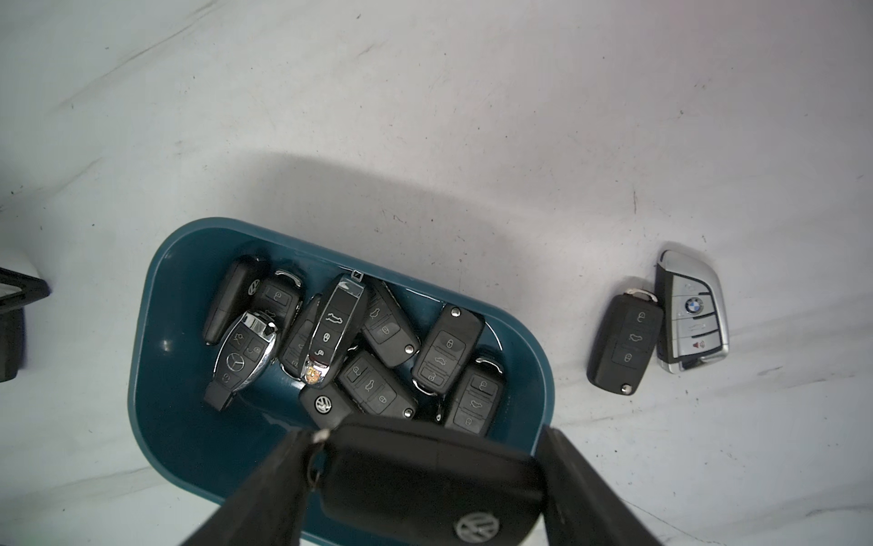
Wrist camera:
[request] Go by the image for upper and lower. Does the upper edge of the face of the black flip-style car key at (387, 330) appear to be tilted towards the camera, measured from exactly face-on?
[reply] Yes.
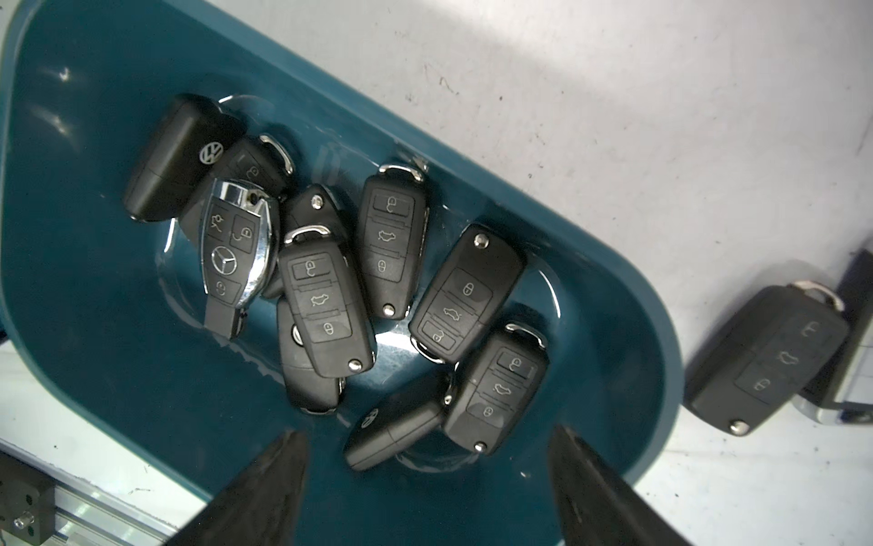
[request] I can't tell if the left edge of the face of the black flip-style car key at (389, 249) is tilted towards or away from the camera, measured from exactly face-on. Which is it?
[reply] Away.
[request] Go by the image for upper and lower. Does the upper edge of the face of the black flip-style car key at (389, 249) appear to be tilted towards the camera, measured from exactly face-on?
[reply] Yes.
